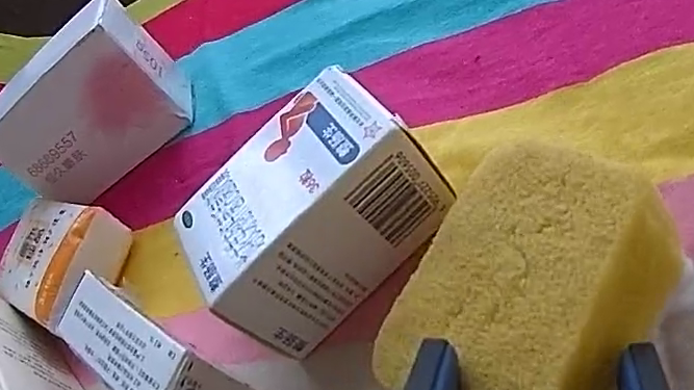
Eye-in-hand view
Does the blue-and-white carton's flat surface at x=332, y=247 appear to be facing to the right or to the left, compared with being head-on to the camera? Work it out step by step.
Normal (right, down, forward): [0.42, 0.51, -0.75]
Result: right
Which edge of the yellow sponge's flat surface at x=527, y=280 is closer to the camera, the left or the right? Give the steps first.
Normal (right, down, forward): [-0.58, -0.51, -0.64]
Result: right
